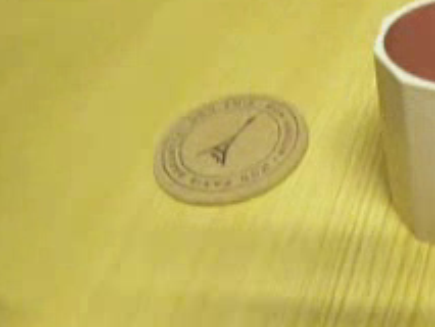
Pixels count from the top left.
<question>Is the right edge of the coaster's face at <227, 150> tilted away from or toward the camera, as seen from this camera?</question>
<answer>toward the camera</answer>
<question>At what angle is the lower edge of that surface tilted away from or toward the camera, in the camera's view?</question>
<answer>toward the camera by 48°</answer>
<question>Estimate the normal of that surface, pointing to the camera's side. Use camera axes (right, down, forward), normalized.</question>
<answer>(-0.29, -0.70, -0.65)</answer>
